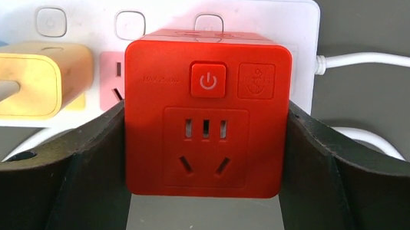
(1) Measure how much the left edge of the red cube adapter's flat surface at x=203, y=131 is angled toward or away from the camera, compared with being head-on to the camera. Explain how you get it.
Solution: Normal (right, down, forward): [0.00, 0.31, -0.95]
Result: 0°
